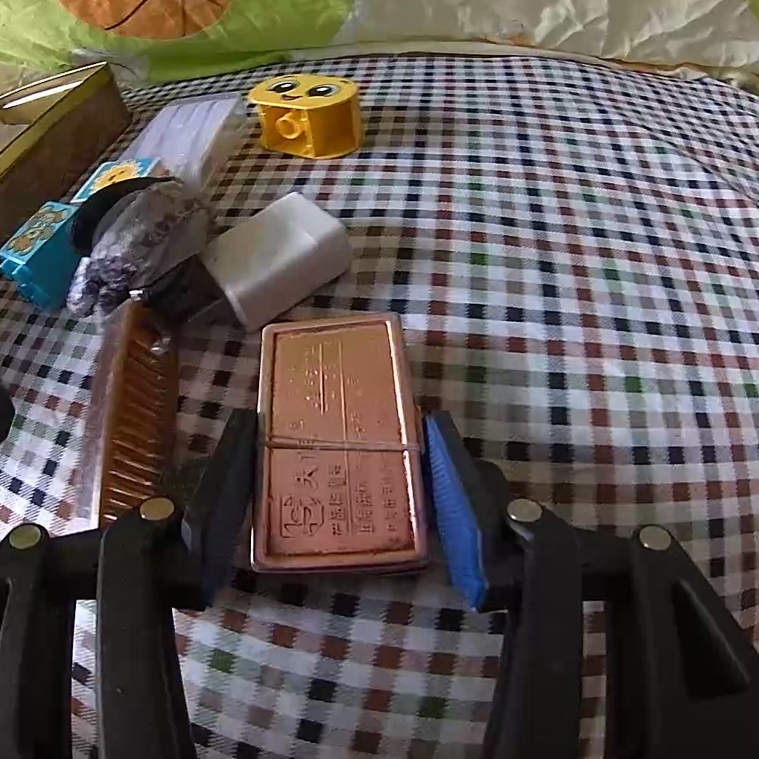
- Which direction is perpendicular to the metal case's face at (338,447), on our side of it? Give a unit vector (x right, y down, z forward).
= x=-0.04, y=-0.49, z=-0.87
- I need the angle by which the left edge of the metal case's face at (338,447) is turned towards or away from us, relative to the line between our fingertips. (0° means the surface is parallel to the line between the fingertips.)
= Away from us by 7 degrees
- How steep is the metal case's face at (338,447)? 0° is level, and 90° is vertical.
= 1 degree
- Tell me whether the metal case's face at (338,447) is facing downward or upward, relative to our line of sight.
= Upward
